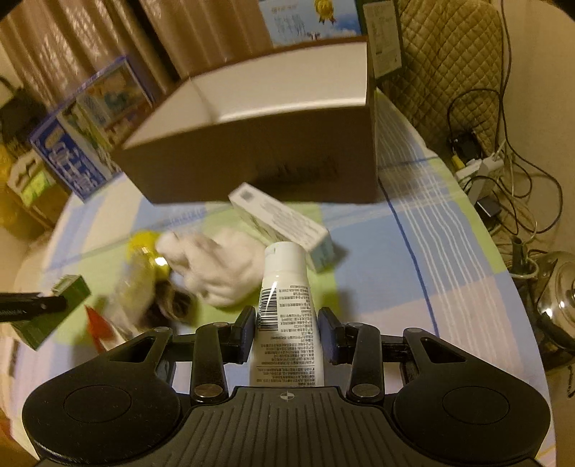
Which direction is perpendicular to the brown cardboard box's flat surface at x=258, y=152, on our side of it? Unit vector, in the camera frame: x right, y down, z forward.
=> [-0.24, 0.83, -0.51]
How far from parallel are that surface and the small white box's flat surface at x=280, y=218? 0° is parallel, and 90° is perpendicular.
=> 90 degrees
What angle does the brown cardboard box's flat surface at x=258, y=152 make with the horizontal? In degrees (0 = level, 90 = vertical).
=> 88 degrees
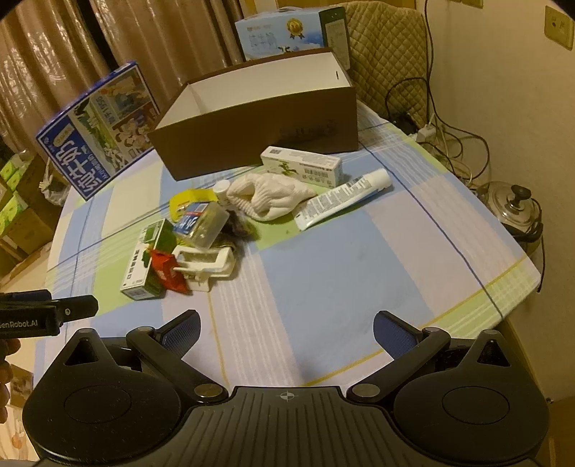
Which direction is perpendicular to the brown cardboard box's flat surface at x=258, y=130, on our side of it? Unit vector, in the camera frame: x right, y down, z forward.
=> [0.00, 0.82, -0.58]
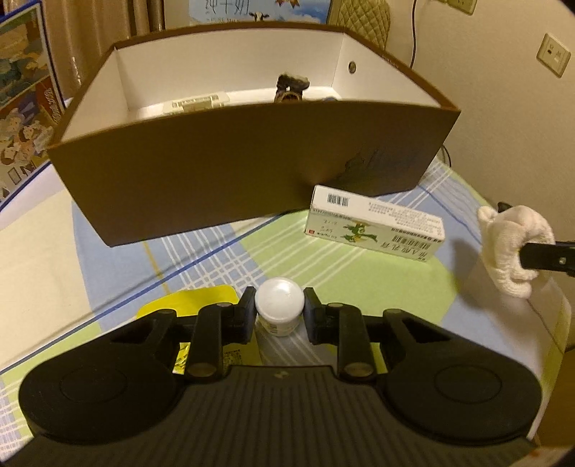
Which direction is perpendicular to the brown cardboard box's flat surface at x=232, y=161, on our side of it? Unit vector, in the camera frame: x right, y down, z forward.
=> [0.31, 0.83, -0.47]
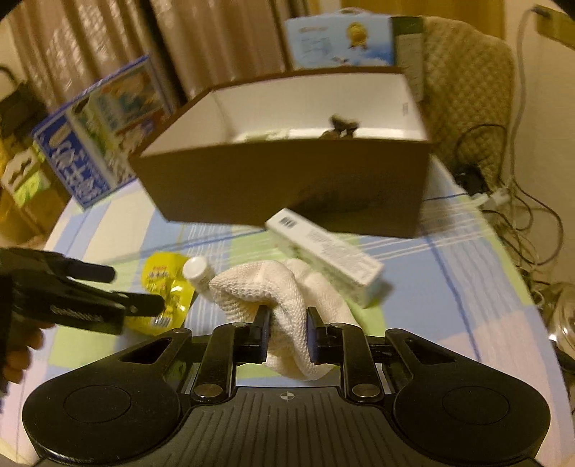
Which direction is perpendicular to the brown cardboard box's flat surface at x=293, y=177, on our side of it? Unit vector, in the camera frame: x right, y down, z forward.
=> [-0.25, 0.77, -0.59]
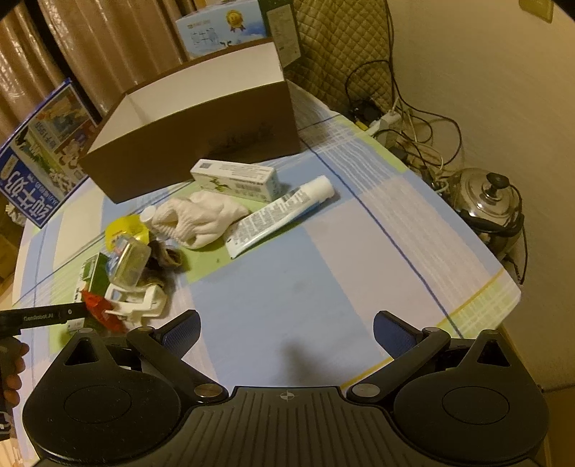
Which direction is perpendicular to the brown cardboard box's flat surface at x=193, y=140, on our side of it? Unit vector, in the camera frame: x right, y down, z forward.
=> [0.10, 0.83, -0.54]
